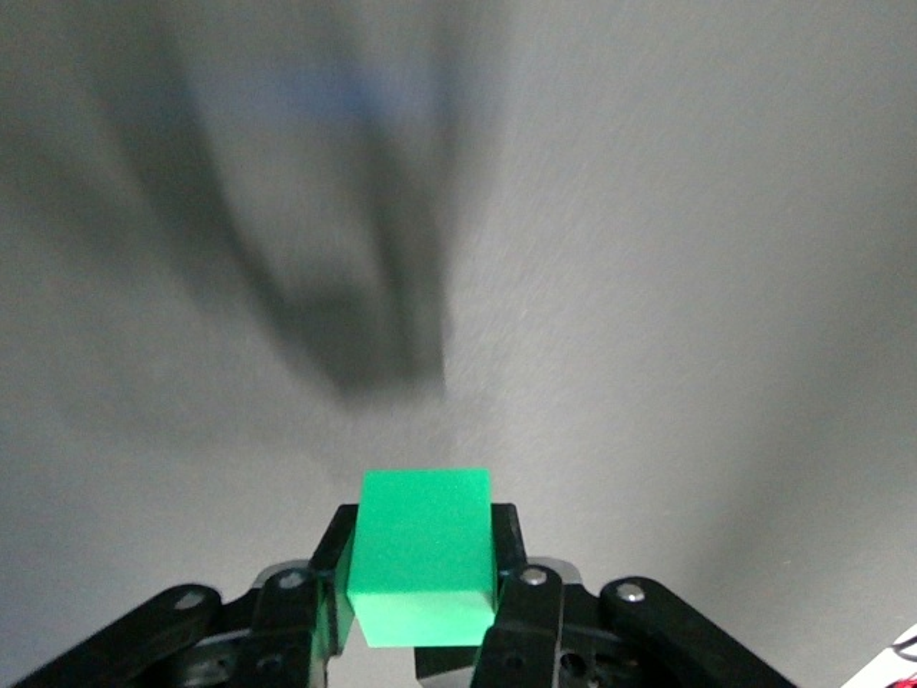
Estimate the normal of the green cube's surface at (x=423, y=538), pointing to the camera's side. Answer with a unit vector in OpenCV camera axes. (-0.01, -0.75, -0.67)
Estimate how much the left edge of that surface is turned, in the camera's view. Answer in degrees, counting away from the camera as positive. 4
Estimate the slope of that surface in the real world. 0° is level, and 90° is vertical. 87°
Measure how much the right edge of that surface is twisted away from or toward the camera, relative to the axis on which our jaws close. 0°
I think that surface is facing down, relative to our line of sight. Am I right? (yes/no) No
